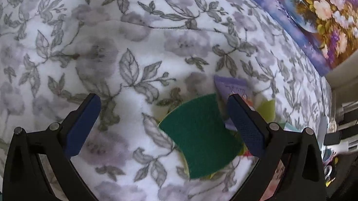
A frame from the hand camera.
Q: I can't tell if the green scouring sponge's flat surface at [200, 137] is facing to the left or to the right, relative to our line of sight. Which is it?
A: Right.
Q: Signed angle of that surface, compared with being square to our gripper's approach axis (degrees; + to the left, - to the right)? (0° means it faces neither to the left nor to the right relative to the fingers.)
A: 2
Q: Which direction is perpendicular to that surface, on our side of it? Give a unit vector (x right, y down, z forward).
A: (0.10, -0.03, -0.99)
